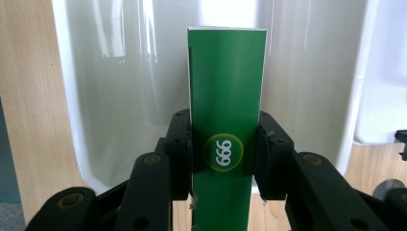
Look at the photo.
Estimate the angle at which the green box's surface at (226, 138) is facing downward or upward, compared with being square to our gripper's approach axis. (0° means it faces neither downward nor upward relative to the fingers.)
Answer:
upward by 2 degrees
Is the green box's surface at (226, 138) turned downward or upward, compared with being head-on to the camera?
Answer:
downward
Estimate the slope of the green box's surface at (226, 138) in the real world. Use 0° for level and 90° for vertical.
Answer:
2 degrees
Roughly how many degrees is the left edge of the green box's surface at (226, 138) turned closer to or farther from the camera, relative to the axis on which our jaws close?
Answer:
closer to the camera by 1 degree
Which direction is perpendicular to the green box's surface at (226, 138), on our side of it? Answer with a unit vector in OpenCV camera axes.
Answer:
[0.02, 0.28, -0.96]
